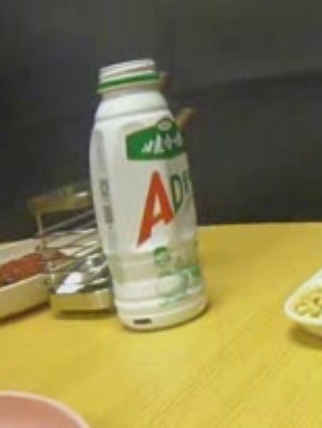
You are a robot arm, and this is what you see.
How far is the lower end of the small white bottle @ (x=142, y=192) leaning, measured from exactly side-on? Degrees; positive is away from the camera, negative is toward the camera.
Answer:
3
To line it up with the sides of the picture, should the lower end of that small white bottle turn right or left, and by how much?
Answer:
turn it left by 9°
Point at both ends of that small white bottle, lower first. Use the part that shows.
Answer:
(x=168, y=325) and (x=127, y=61)
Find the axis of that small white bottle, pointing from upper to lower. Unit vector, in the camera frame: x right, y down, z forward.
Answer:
[0.18, 0.98, 0.09]
